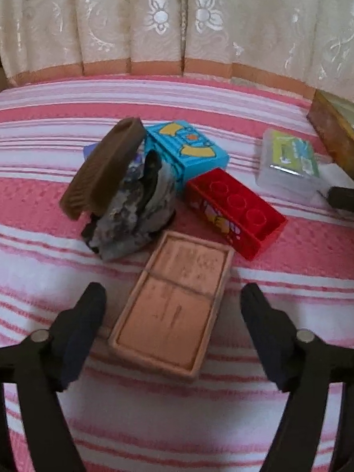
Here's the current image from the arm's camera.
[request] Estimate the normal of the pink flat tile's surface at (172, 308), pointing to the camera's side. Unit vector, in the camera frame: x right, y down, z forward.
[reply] [0.06, -0.62, -0.78]
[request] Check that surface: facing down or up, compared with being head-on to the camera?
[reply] up
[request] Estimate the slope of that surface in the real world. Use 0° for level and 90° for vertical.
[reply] 1°
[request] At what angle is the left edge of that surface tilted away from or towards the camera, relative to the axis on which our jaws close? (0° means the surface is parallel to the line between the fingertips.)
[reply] 2° towards
